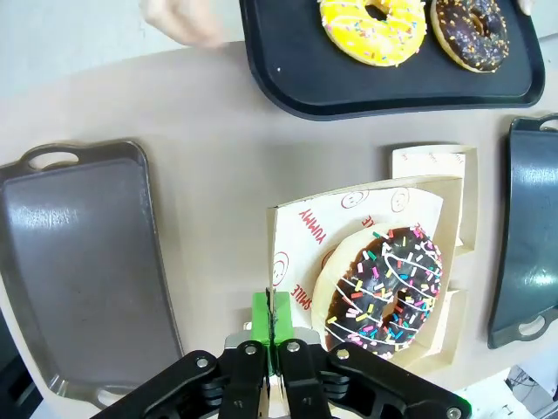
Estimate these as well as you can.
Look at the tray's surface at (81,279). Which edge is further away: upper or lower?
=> the lower edge
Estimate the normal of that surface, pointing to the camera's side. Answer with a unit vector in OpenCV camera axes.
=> (0.07, 0.18, -0.98)
